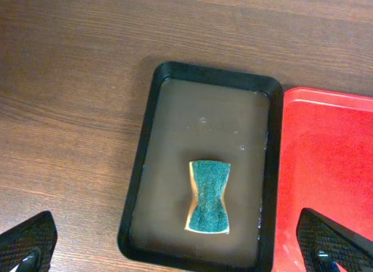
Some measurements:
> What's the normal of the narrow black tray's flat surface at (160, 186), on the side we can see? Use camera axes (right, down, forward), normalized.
x=0.03, y=-0.28, z=-0.96
